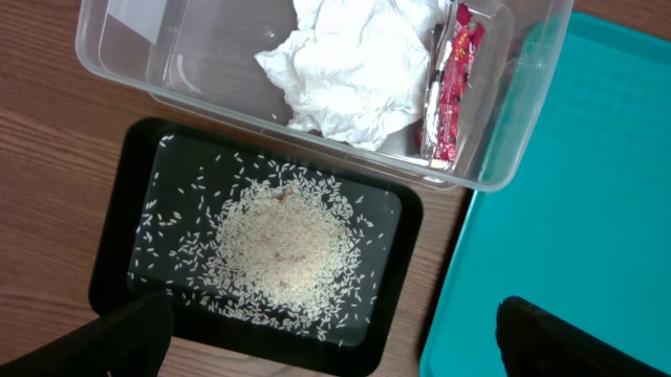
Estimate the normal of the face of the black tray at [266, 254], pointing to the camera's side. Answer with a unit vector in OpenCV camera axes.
x=0.03, y=0.06, z=-1.00
